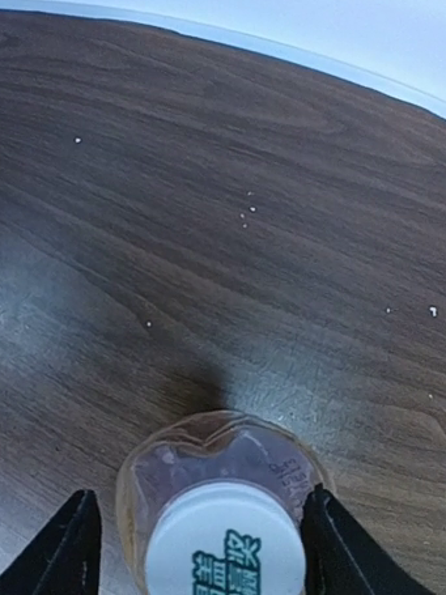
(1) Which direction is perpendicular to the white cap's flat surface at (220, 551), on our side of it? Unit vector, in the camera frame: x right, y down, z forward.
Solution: (-0.14, -0.22, -0.96)
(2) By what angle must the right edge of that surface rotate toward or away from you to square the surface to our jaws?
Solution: turn it away from me by 11 degrees
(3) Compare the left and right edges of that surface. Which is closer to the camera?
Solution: right
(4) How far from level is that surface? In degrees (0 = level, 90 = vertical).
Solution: 8 degrees
